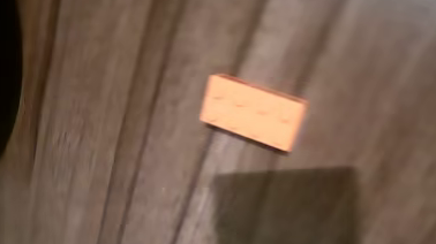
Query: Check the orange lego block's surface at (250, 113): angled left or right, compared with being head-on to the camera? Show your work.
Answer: Normal (right, down, forward): x=-0.37, y=0.07, z=-0.93
Result: Left.
